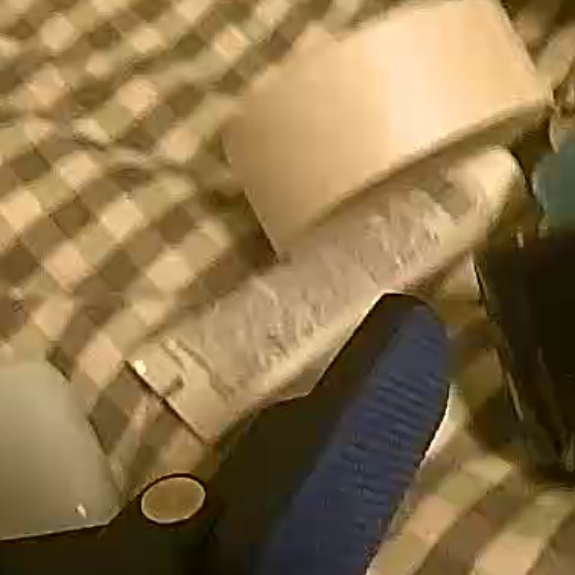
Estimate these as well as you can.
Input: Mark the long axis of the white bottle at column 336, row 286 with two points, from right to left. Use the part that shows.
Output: column 514, row 160 and column 164, row 412
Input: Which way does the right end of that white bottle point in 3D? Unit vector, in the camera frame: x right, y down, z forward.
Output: [0.77, -0.52, 0.36]
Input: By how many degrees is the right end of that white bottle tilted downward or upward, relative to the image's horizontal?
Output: 36° up.
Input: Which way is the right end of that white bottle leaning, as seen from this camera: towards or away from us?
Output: Away.
